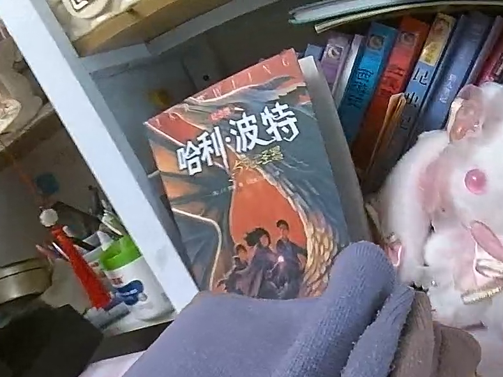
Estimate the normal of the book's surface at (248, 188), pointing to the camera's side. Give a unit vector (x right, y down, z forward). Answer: x=-0.59, y=0.16, z=-0.79
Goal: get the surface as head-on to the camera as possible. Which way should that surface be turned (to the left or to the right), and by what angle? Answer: turn it right by 37°
